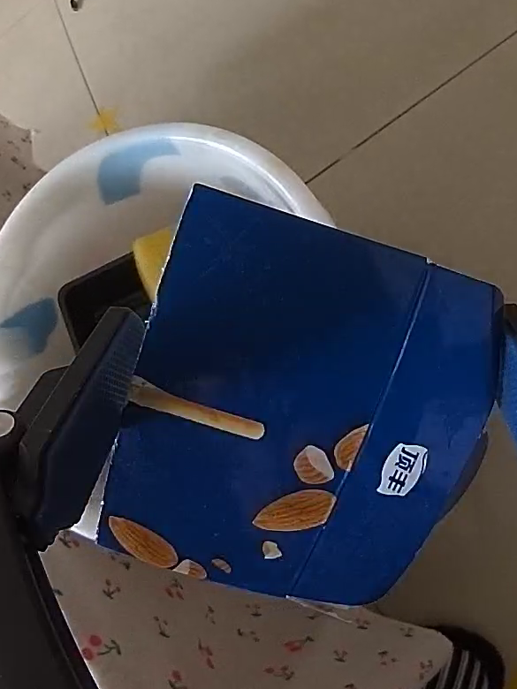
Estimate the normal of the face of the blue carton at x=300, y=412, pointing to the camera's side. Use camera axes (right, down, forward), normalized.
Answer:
(-0.02, 0.18, -0.98)
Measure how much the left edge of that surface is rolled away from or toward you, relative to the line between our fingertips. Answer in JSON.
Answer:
{"direction": "toward", "degrees": 4}
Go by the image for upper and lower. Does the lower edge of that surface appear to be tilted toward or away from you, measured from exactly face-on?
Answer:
Away.
